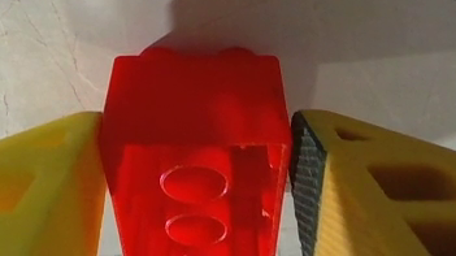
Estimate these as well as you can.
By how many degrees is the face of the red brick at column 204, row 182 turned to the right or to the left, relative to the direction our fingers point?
1° right

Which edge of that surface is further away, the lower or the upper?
lower

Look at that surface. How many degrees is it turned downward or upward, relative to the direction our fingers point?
6° down

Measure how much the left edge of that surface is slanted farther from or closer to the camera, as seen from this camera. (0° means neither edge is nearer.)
3° closer

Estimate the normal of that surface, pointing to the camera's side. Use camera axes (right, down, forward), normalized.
(0.06, 0.79, -0.61)

